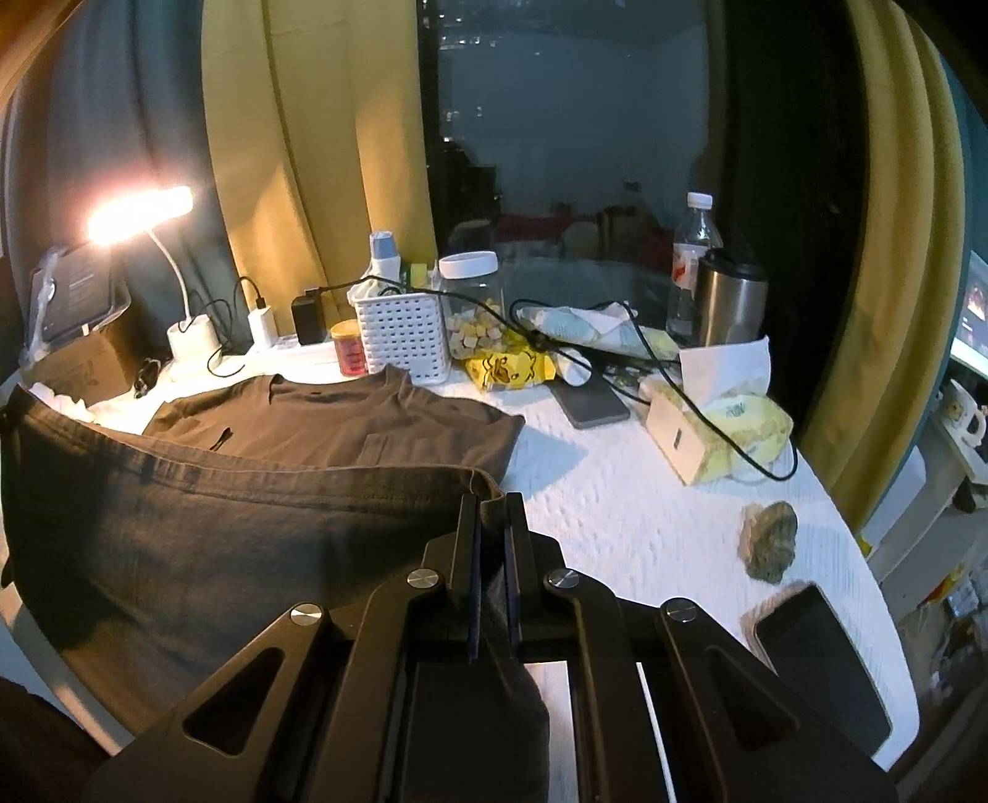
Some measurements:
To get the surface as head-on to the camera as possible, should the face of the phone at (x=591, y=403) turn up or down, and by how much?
turn it down by 53 degrees
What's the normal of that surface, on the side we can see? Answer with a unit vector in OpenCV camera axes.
x=-0.06, y=-0.80, z=-0.60
